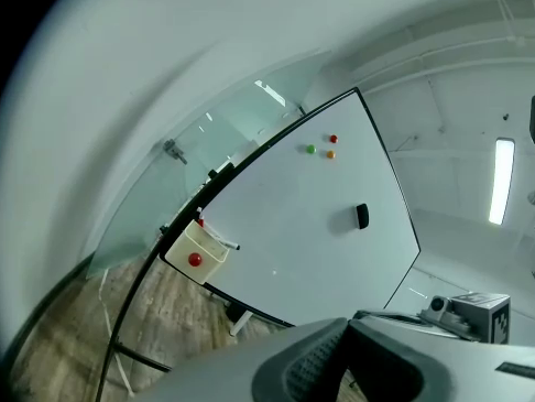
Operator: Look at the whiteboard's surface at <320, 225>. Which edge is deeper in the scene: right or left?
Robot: The right edge.
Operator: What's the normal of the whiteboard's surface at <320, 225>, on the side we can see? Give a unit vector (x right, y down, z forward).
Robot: x=0.22, y=0.08, z=-0.97
